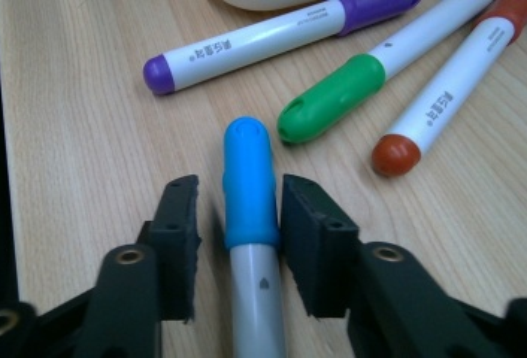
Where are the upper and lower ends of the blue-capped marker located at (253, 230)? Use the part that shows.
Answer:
(244, 117) and (262, 357)
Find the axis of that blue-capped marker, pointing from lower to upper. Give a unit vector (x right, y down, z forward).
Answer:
[-0.09, -0.91, 0.41]
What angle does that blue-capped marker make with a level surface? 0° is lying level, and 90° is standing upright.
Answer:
0°
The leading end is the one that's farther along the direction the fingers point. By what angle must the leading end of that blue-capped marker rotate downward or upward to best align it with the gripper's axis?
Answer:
turn it 47° downward
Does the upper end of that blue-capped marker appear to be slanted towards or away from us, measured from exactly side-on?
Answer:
away from us
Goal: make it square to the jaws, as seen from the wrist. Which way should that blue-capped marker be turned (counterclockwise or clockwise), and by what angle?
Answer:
turn it 2° clockwise
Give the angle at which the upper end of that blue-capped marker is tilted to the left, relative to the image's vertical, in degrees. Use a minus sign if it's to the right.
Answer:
4
